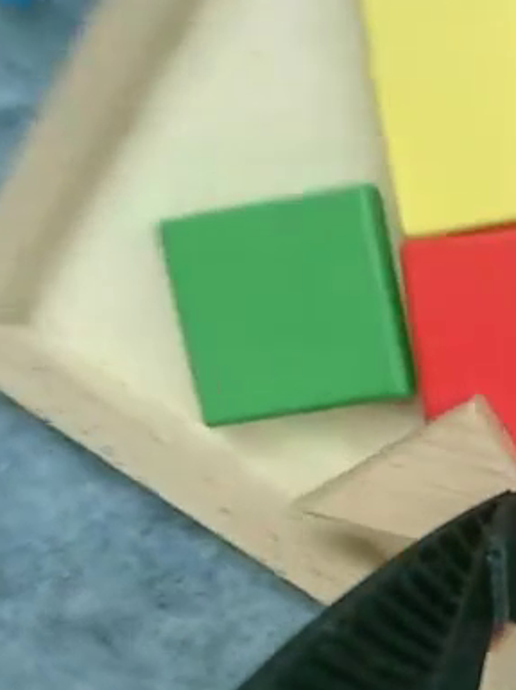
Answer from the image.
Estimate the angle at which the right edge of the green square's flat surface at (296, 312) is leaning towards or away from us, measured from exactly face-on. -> 23° towards
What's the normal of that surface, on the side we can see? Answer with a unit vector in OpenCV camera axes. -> [-0.43, 0.11, -0.89]
